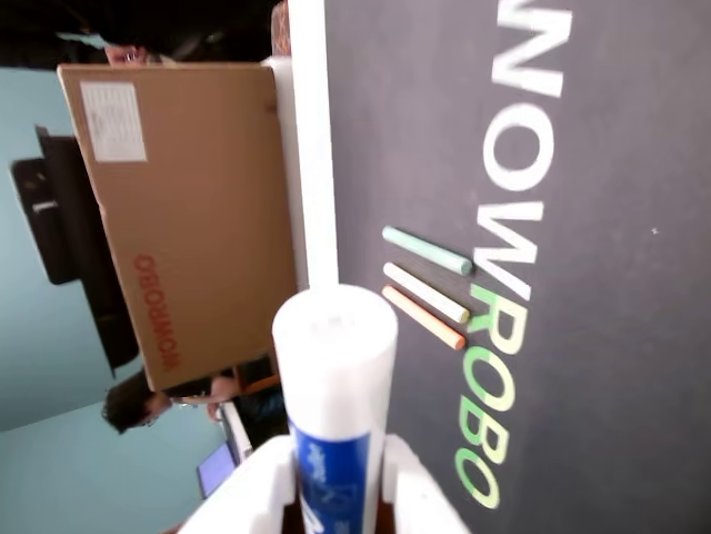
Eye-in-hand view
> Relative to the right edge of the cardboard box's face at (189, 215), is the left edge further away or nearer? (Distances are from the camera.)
Nearer
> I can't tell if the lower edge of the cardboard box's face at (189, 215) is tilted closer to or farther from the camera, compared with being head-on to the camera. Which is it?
Farther from the camera
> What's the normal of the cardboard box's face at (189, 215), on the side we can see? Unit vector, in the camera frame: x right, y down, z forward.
(0.50, 0.32, -0.80)
